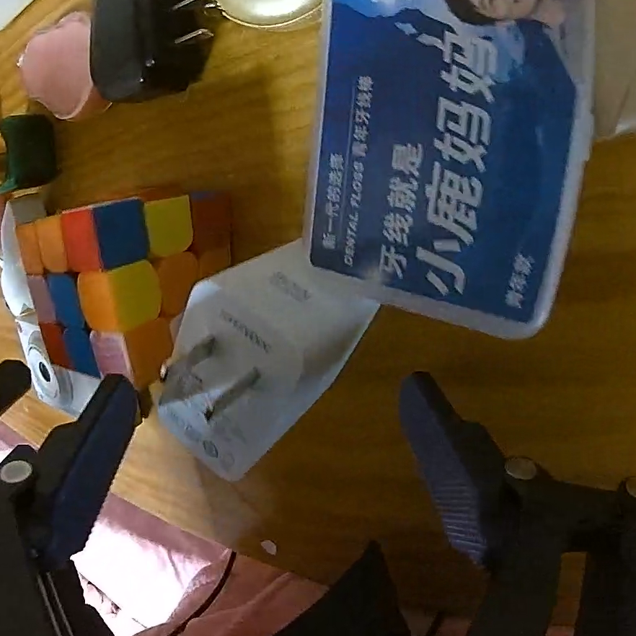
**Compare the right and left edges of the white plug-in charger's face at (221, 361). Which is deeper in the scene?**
Left.

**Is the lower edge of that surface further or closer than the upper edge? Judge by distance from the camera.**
Further.

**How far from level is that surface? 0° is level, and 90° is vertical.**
2°.

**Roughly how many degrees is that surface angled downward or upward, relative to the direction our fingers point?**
Down by 3°.

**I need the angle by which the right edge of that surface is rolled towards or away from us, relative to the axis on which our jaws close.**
Towards by 30°.

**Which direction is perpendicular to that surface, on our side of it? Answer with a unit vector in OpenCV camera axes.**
[-0.40, 0.36, -0.84]

